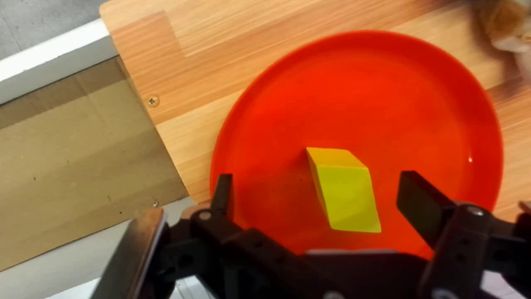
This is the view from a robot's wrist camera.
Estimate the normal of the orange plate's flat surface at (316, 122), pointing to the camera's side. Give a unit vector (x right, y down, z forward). x=0.00, y=0.25, z=-0.97
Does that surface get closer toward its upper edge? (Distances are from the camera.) yep
